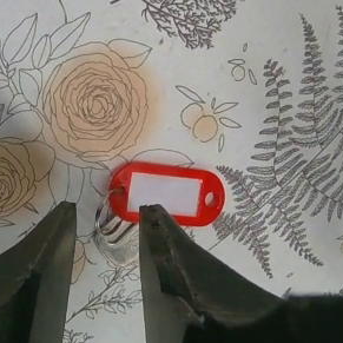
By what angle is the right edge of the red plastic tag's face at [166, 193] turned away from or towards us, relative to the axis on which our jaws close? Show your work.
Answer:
Normal (right, down, forward): [0.45, 0.22, -0.86]
Line between the fingertips: [0.99, 0.00, 0.13]
Result: Away by 20 degrees
